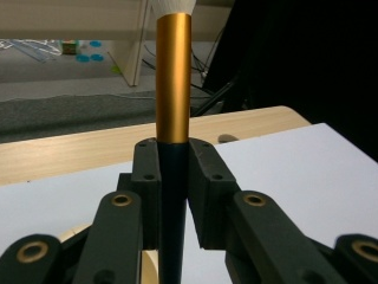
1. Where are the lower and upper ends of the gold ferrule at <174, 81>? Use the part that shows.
<174, 142> and <174, 14>
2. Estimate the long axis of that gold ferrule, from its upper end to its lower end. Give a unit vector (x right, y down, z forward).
(-0.01, 0.99, 0.15)
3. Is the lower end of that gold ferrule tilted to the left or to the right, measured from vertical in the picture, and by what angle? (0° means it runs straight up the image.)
0 degrees
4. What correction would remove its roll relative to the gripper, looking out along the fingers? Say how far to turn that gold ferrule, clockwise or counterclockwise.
turn it clockwise by 1 degree
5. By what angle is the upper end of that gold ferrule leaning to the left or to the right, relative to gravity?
to the left by 19 degrees
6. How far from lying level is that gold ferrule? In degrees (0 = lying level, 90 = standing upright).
53 degrees
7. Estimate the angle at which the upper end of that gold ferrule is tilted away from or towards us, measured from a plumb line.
away from us by 34 degrees
